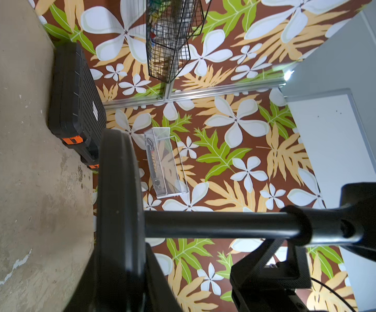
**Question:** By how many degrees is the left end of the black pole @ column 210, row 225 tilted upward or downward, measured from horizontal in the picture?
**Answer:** Up by 1 degree.

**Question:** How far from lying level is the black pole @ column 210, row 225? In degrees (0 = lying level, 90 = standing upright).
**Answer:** 76 degrees.

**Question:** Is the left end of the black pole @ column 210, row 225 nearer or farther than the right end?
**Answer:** Nearer.

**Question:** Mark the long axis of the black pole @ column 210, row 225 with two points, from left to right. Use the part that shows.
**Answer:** column 144, row 223 and column 301, row 227

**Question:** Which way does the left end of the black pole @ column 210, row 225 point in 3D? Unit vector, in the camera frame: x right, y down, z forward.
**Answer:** x=-0.90, y=-0.06, z=-0.42

